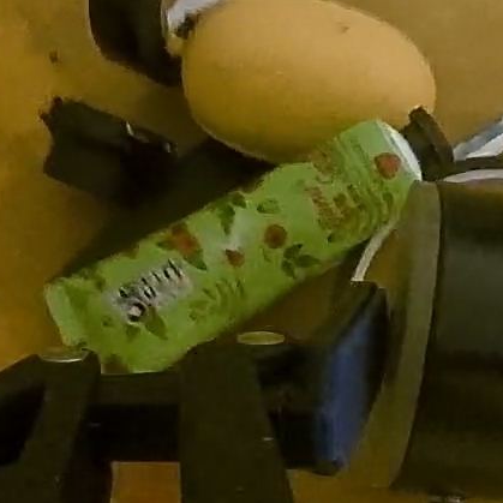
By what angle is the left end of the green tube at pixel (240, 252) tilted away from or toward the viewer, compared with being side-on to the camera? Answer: 9 degrees away
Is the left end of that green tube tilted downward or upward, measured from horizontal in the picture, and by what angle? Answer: 31 degrees down
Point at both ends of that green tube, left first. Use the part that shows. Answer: (70, 353) and (411, 151)
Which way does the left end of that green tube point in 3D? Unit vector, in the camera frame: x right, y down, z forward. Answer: [-0.85, 0.50, 0.14]
